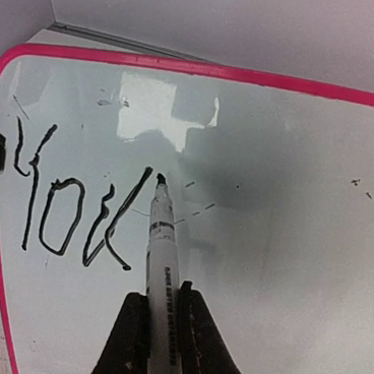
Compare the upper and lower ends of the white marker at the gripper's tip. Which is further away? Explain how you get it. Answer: Ends: upper (161, 174); lower (164, 373)
Axis, lower to upper (right, down, forward): [-0.07, -0.59, 0.80]
Result: upper
